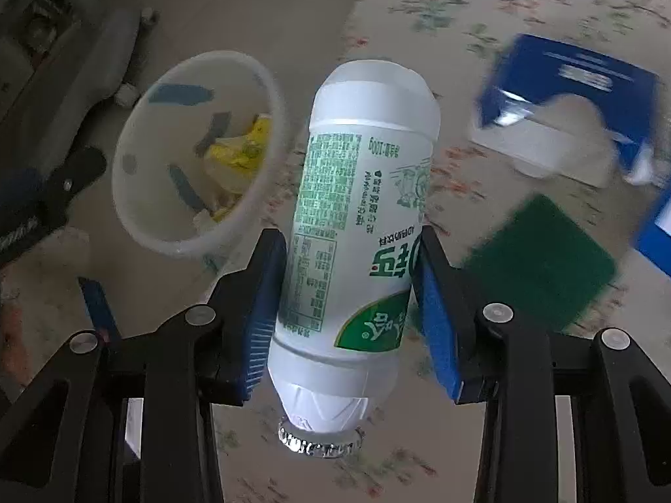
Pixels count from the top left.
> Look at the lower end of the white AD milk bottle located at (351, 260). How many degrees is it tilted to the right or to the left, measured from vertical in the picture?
to the left by 10 degrees
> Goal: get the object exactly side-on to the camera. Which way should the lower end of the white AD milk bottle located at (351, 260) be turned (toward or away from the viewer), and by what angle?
turn it toward the viewer by 6 degrees
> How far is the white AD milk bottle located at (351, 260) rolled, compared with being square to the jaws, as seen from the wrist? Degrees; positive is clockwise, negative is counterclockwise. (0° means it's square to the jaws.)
11
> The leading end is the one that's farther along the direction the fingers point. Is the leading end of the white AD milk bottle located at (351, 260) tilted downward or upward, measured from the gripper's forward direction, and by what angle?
upward by 62 degrees
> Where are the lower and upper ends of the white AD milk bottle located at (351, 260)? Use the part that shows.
(314, 455) and (384, 61)
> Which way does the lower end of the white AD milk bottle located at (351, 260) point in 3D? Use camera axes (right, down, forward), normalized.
[-0.17, 0.98, 0.06]
